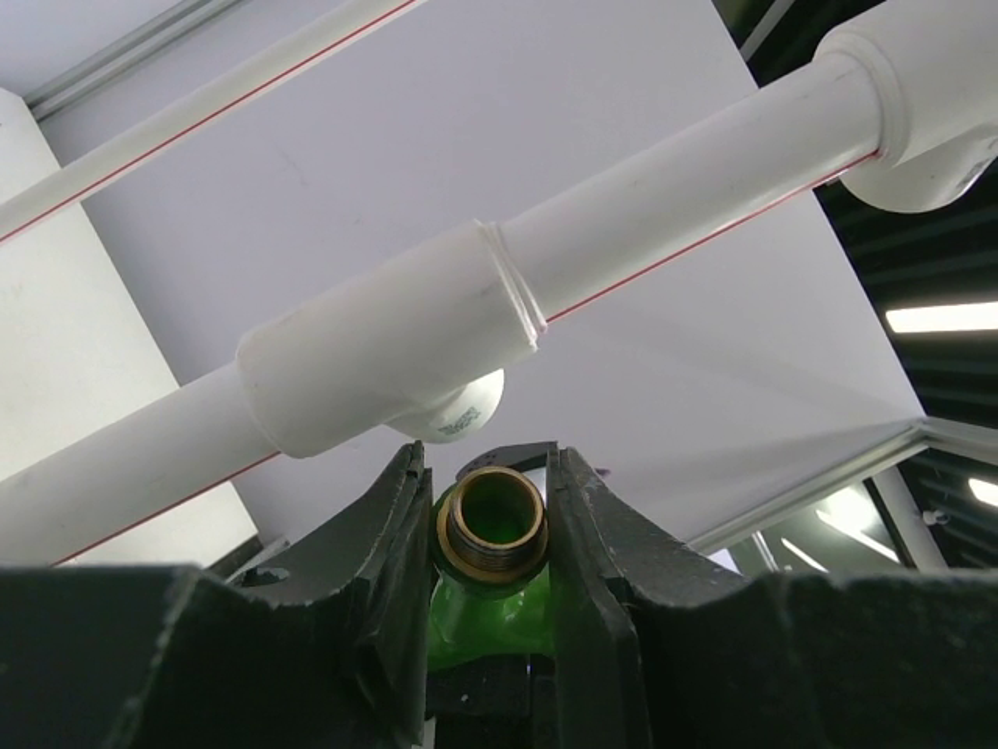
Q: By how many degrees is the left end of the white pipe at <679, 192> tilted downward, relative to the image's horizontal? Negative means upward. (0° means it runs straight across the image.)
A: 29
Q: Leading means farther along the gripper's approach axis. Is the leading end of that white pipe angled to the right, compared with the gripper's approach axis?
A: Yes
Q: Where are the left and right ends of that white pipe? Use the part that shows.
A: <523, 280> and <872, 84>
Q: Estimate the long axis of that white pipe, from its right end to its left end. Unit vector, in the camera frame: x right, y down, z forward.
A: (-0.87, 0.49, 0.07)
